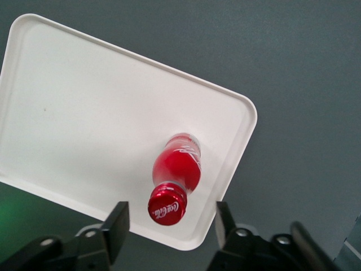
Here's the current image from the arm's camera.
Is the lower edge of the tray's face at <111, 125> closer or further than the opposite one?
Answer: Further
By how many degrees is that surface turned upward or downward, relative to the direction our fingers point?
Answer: Down by 3 degrees
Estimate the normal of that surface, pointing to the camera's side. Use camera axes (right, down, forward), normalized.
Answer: [-0.06, 0.17, -0.98]
